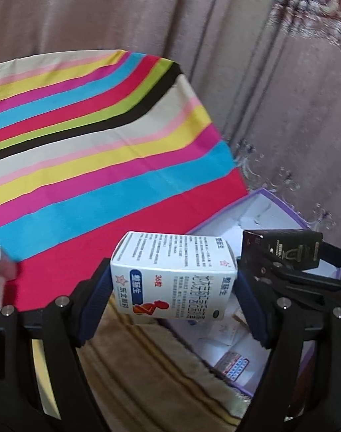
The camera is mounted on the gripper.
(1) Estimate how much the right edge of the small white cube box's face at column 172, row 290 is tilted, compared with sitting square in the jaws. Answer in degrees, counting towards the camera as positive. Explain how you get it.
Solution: Normal (right, down, forward): (-0.05, 0.37, -0.93)
Line between the fingertips: (1.00, 0.01, 0.00)
Result: 3
